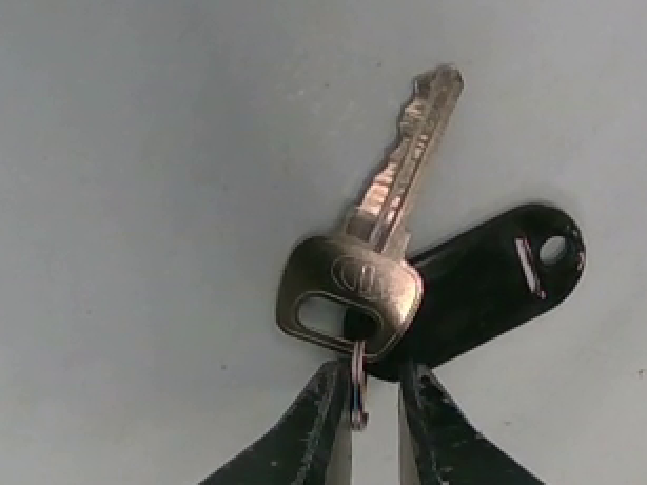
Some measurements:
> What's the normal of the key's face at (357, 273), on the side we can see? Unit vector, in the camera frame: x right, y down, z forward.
x=0.15, y=0.19, z=-0.97
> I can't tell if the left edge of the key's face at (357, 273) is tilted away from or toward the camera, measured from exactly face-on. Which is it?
toward
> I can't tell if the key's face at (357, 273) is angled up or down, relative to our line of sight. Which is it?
down
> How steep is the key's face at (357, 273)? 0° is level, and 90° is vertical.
12 degrees
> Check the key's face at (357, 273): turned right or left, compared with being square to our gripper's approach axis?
right
